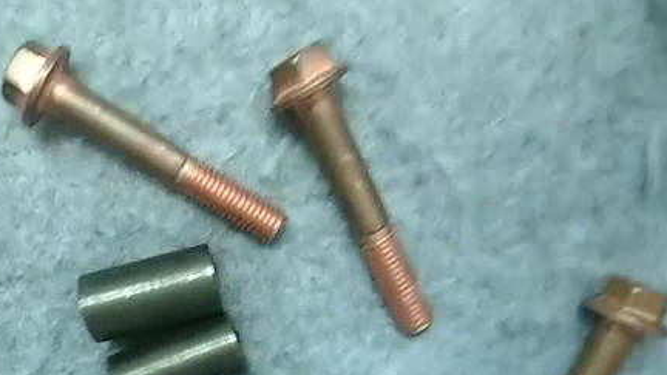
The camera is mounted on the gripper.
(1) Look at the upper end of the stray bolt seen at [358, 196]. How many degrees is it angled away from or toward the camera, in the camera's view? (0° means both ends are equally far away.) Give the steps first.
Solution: Ends: upper [293, 54]; lower [420, 332]
Axis, lower to upper (right, down, forward): x=-0.43, y=-0.89, z=-0.17
Result: Toward by 12 deg
